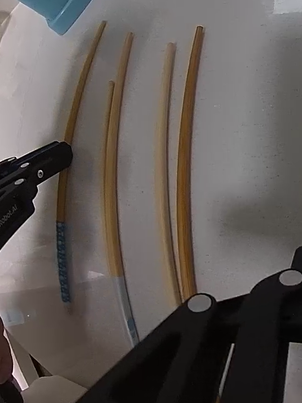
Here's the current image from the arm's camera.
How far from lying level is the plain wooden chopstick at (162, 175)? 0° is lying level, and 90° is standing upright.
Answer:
0°
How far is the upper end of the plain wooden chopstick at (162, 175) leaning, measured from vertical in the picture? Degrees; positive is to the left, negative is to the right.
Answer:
1
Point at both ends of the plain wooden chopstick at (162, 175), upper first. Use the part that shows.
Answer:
(172, 43) and (177, 307)
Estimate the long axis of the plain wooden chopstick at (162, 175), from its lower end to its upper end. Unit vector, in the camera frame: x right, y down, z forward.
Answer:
x=-0.03, y=-1.00, z=0.06
